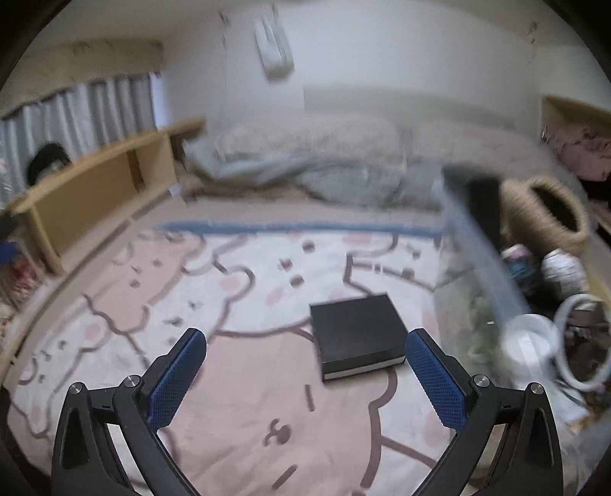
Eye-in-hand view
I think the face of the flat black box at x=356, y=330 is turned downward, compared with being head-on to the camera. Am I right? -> nope
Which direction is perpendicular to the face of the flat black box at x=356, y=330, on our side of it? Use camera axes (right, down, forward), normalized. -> [-0.06, -0.83, -0.55]
